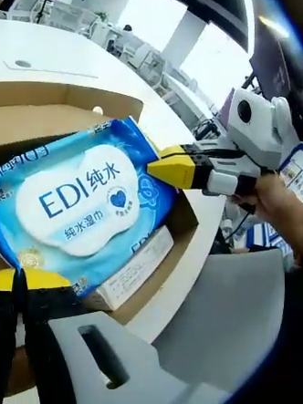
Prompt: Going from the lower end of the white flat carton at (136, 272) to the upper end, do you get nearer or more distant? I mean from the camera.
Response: More distant.

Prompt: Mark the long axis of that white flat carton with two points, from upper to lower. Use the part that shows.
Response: (170, 230) and (96, 309)

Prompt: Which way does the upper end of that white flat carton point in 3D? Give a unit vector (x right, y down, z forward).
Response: x=0.42, y=-0.36, z=0.84

